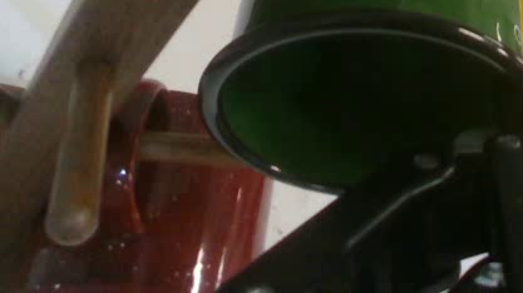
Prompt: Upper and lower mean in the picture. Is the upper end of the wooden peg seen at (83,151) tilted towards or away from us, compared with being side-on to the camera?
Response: away from us

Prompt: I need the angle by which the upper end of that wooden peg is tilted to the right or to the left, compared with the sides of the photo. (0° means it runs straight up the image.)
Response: to the right by 8°

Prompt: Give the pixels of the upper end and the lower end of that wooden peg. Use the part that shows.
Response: (96,62) and (70,244)

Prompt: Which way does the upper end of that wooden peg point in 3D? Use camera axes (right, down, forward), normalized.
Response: (-0.13, -0.55, 0.82)

